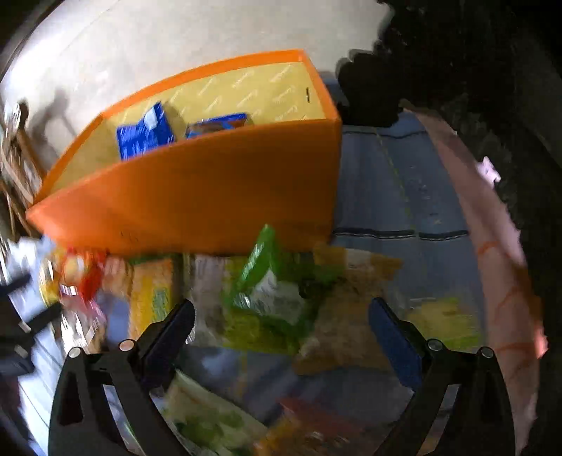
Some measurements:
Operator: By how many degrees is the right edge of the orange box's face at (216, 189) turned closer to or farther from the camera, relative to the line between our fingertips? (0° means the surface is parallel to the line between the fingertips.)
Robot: 2 degrees farther
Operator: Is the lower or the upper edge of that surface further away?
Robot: lower
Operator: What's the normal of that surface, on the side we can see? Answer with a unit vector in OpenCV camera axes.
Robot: x=0.03, y=0.84, z=-0.54
